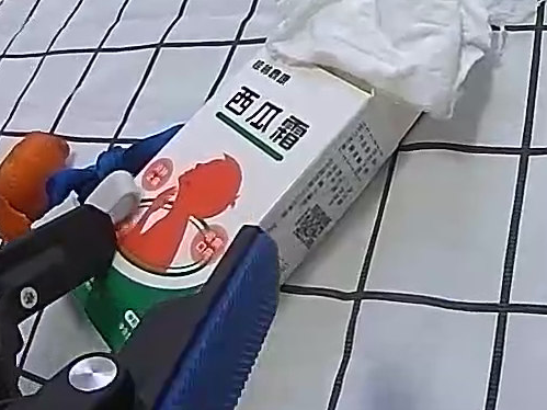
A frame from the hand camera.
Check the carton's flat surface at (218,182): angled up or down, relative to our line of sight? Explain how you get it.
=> Normal (right, down, forward): [-0.44, -0.49, -0.75]
Result: Up
